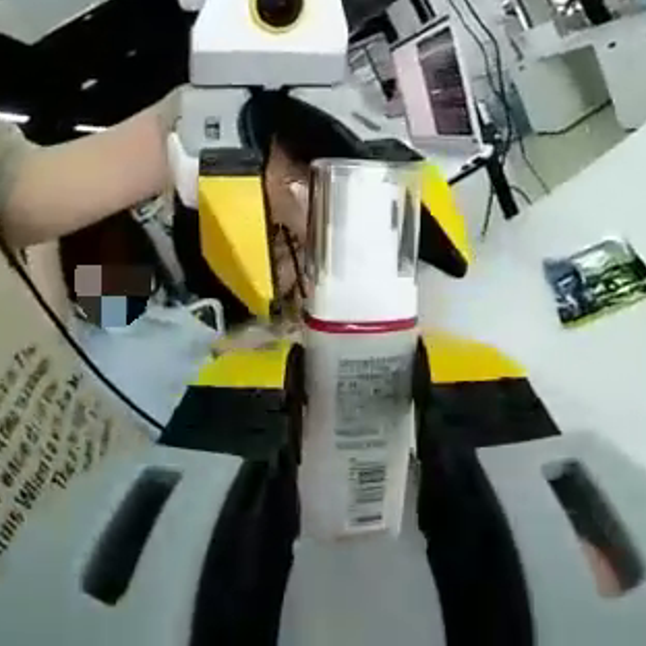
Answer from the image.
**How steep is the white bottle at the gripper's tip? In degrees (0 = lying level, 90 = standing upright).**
59 degrees

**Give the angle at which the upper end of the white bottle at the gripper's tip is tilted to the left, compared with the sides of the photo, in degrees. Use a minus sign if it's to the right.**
-4

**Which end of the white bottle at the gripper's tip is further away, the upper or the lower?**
the lower end

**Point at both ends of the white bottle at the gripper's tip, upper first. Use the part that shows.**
column 374, row 161 and column 346, row 540

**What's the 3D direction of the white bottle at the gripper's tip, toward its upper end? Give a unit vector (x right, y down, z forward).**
[0.06, -0.96, -0.29]

